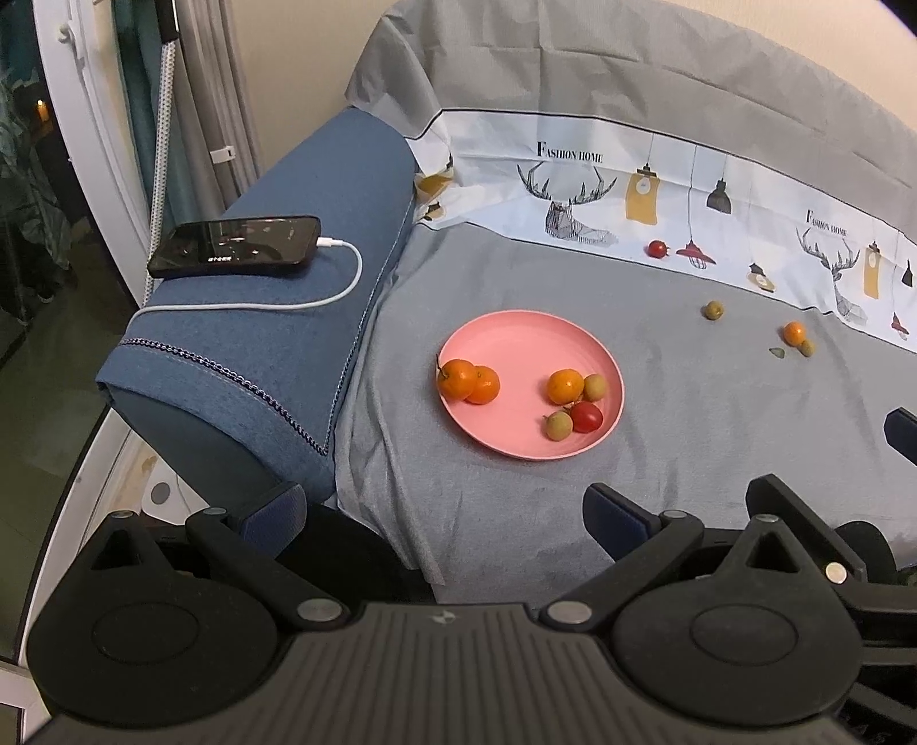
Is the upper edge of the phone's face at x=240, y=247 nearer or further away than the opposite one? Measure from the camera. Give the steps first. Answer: Normal (right, down, forward): [0.13, -0.60, -0.79]
Result: further away
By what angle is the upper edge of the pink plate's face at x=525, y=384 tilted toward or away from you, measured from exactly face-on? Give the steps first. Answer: Normal (right, down, forward): [0.03, -0.61, -0.79]
Result: 36 deg away from me
